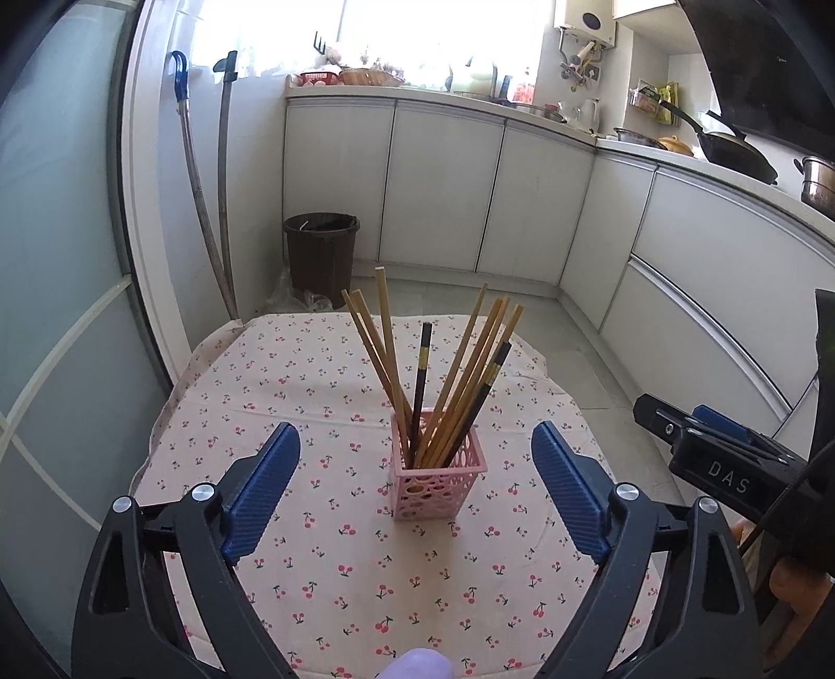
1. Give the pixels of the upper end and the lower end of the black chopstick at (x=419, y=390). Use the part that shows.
(x=427, y=321) and (x=411, y=458)
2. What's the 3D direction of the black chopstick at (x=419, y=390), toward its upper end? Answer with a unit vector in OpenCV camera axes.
x=0.12, y=-0.99, z=-0.08
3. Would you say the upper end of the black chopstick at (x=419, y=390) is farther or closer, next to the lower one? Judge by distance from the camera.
closer
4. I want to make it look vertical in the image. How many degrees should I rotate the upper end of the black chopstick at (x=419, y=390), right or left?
turn it left by 7°
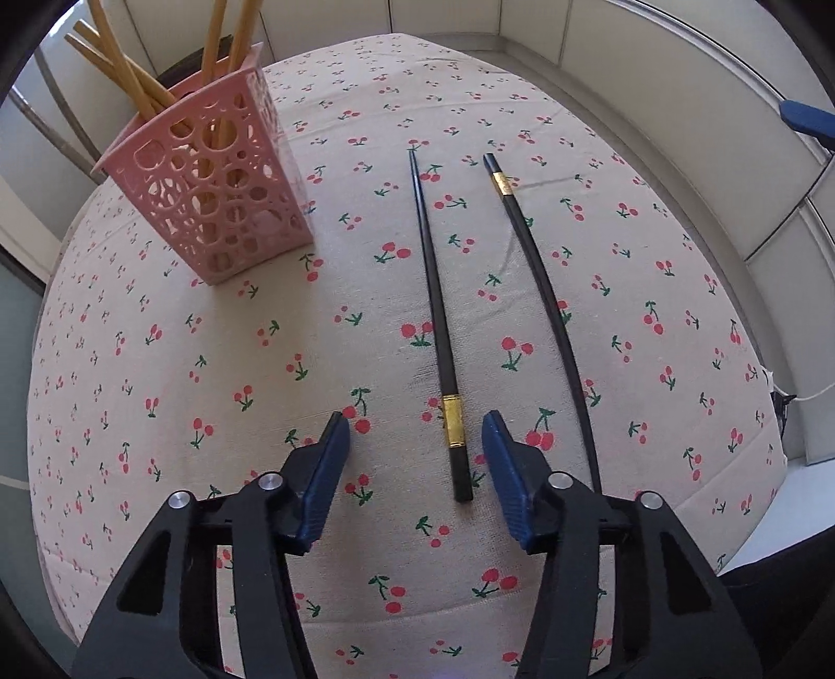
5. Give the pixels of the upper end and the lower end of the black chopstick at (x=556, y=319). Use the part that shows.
(x=485, y=153) and (x=597, y=493)
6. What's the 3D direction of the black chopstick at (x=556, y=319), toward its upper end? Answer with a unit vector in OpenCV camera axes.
x=-0.17, y=-0.92, z=0.34
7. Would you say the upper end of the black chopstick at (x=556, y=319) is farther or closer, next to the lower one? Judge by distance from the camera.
farther
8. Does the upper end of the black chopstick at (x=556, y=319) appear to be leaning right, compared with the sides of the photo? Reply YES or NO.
NO
